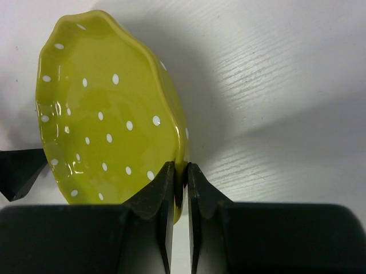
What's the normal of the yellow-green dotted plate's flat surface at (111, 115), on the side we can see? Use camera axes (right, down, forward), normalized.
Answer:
[-0.51, 0.22, -0.83]
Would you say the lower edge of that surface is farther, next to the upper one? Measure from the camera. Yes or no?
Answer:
Yes.
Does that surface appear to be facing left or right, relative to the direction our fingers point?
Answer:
Left.
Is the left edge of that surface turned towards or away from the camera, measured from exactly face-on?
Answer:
Away from the camera.
